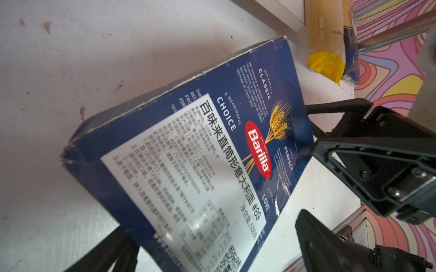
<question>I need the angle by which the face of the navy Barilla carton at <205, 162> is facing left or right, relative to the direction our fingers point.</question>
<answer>right by 41°</answer>
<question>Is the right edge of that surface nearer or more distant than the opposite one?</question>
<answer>more distant</answer>
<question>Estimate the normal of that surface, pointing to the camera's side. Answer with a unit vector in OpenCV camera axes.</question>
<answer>(0.61, 0.00, -0.79)</answer>
